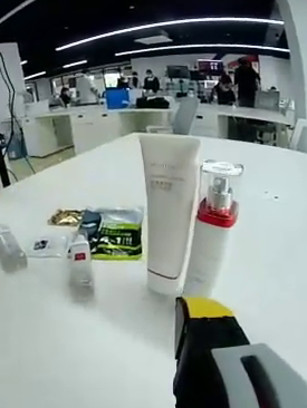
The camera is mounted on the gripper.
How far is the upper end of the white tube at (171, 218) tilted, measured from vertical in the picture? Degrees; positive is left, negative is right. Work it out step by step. Ends: upper (171, 133); lower (161, 301)
Result: -3
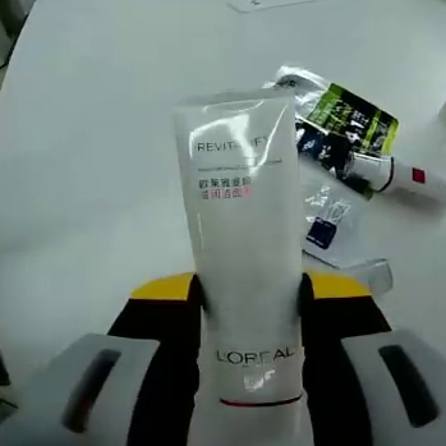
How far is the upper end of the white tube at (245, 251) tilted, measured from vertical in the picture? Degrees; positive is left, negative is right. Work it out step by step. Ends: upper (231, 93); lower (260, 404)
Result: 5
